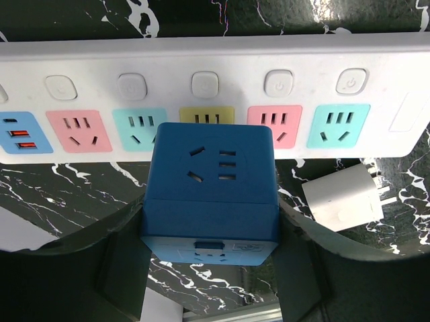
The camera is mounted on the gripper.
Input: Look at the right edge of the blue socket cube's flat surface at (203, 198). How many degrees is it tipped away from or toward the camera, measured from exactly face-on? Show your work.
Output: Normal (right, down, forward): x=0.01, y=-0.47, z=-0.88
Result: toward the camera by 2 degrees
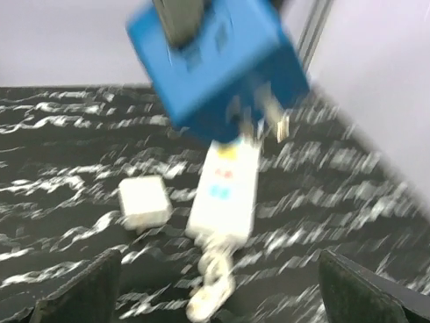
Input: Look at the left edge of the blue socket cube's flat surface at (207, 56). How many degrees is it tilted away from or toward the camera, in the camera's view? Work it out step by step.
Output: Normal (right, down, forward): x=-0.39, y=-0.10, z=-0.91
Result: away from the camera by 26 degrees
